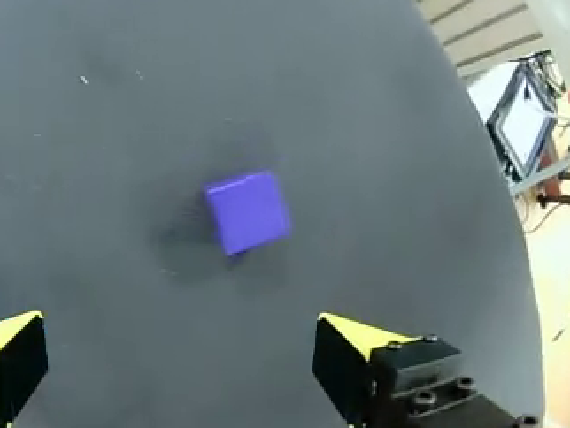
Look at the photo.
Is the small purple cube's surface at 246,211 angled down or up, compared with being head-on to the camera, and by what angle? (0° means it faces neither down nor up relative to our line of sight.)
down by 5°
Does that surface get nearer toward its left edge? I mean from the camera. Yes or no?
yes
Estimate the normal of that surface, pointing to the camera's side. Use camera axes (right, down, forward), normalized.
[0.26, 0.09, -0.96]
